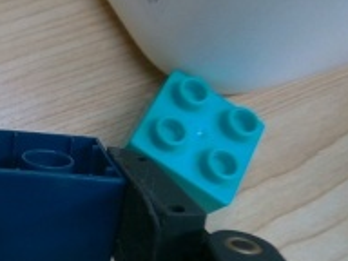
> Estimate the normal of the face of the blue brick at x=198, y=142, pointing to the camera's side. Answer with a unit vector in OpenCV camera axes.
x=0.47, y=-0.40, z=-0.78
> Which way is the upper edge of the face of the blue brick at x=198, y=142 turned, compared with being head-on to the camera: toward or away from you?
away from me
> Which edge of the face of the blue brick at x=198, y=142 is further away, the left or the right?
the right edge
